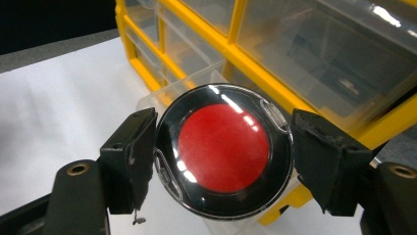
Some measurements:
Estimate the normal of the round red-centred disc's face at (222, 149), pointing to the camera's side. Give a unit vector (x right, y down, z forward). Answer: (0.00, -0.34, -0.94)
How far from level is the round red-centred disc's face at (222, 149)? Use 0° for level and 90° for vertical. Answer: 16 degrees
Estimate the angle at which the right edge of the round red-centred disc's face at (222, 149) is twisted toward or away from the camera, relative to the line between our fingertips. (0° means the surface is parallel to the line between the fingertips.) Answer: 2 degrees toward the camera
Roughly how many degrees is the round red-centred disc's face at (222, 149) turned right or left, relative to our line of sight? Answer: 4 degrees right
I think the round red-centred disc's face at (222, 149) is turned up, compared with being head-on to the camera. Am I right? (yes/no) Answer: Yes
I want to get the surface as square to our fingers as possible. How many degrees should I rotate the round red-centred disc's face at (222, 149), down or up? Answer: Turn it 39 degrees down
